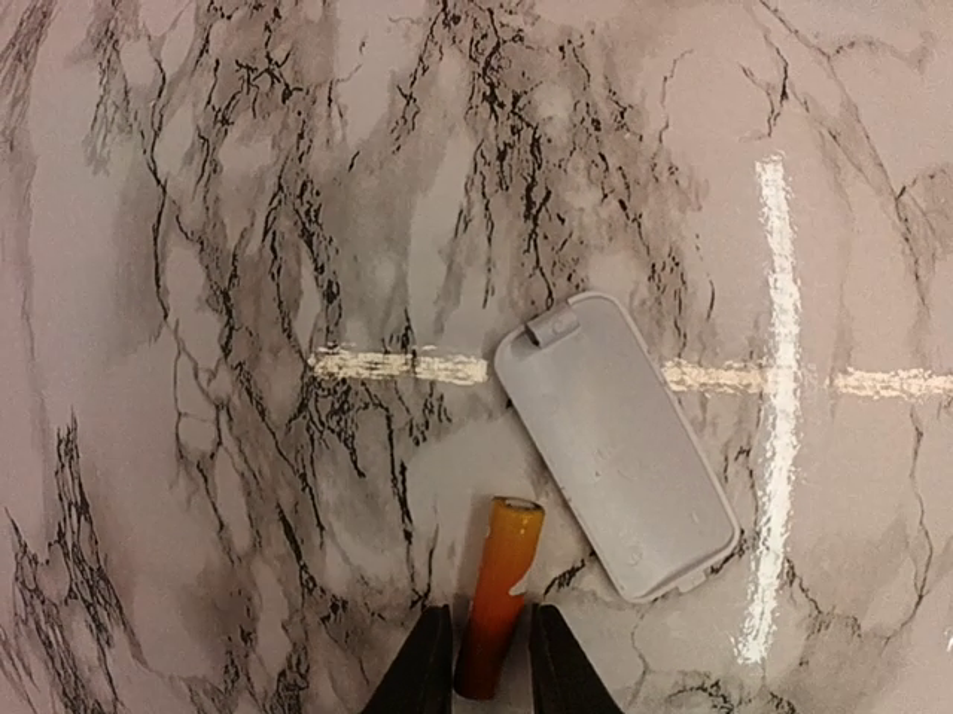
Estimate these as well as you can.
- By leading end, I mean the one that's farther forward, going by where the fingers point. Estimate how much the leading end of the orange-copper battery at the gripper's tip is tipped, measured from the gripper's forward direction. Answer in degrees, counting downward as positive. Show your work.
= Ends: upper (521, 499); lower (472, 699)
Axis, lower to upper (right, down, forward): (0.20, -0.98, -0.03)
Fingers: (0.02, -0.39, 0.92)
Result: -68
